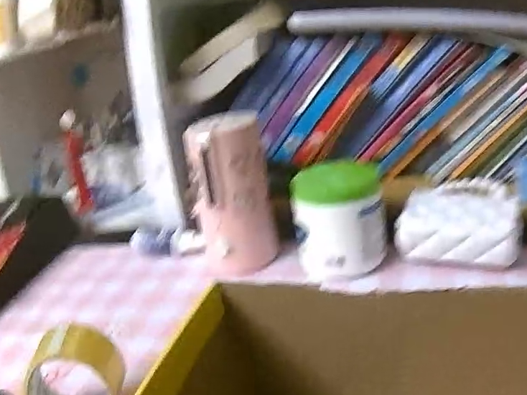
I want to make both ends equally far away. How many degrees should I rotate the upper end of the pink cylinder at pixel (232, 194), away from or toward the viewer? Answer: turn it 18 degrees away from the viewer
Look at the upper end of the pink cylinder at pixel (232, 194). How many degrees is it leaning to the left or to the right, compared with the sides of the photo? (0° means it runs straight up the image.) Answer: 8 degrees left
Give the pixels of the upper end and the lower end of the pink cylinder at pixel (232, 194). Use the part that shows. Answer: (223, 114) and (246, 273)
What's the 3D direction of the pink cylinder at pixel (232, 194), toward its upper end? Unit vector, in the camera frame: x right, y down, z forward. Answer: [-0.14, -0.94, -0.32]
